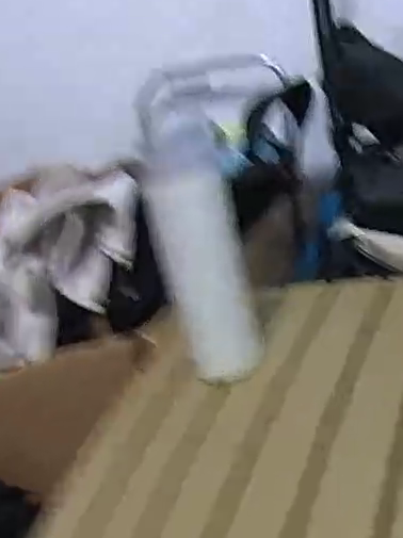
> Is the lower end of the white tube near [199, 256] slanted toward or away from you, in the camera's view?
Away
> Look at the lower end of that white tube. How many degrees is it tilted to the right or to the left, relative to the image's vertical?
15° right
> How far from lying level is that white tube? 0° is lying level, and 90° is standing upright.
89°
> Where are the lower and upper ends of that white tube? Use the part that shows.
[237, 379] and [171, 132]
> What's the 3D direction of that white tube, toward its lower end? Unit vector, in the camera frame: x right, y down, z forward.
x=0.31, y=0.89, z=0.35
